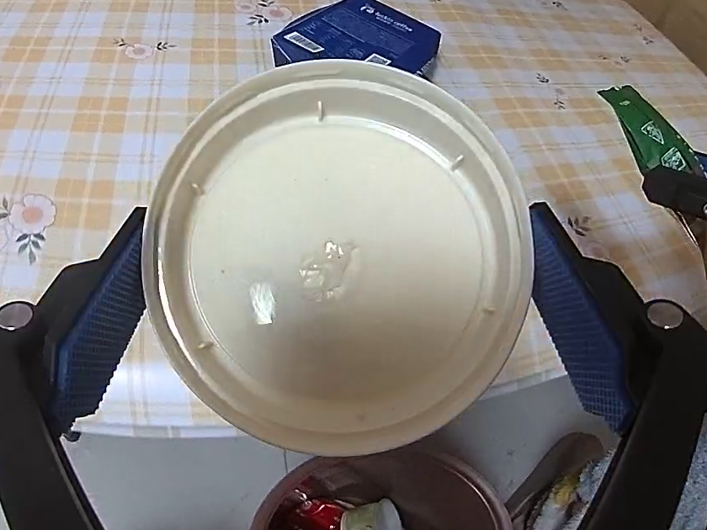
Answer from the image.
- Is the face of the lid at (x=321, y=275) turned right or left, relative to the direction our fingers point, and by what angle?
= right by 2°
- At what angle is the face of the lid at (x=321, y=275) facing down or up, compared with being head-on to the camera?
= up by 6°
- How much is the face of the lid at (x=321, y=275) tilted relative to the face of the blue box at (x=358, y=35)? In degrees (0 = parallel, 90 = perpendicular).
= 26°
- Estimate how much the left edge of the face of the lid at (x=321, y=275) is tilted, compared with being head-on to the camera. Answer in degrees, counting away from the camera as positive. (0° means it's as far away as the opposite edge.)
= -1
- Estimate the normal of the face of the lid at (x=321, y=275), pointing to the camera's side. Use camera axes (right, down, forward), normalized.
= [0.07, -0.12, -0.99]
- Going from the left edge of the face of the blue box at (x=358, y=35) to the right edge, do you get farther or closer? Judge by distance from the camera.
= farther
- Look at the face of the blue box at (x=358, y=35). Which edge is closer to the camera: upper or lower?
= lower
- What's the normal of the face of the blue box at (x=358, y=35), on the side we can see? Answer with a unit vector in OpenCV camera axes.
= [0.19, -0.52, -0.84]
